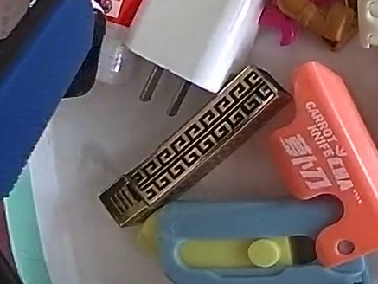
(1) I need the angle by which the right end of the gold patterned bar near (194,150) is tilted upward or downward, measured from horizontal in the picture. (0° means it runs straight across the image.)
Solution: Up by 39°.
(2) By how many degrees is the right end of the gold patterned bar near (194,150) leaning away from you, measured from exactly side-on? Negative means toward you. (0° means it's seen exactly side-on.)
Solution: -16
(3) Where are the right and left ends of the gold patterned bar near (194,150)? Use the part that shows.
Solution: (276,80) and (109,216)
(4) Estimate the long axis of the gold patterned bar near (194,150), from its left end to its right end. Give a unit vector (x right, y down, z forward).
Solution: x=0.72, y=-0.64, z=-0.27
